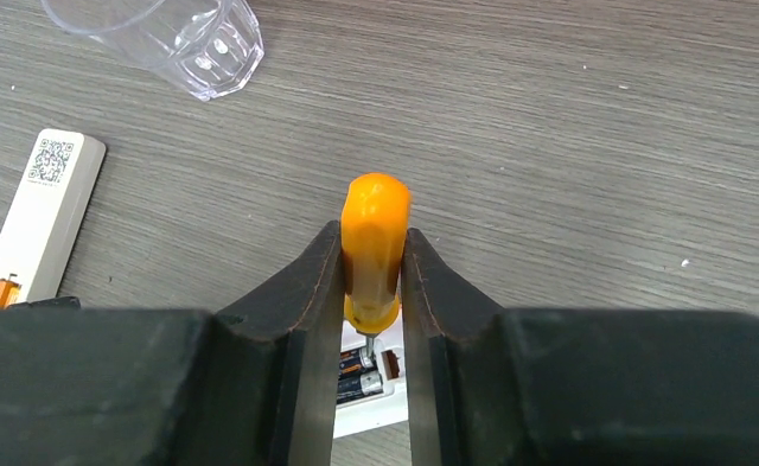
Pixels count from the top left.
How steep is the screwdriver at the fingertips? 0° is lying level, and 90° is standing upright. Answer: 58°
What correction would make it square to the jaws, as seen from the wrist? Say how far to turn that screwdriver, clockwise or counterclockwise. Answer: Turn it 2° counterclockwise
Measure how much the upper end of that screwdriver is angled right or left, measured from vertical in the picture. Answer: 3° right
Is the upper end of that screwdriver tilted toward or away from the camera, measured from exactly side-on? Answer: Toward
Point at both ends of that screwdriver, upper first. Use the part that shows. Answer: column 377, row 173 and column 367, row 356
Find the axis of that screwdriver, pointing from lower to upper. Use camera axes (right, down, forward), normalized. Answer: [0.04, -0.61, -0.79]
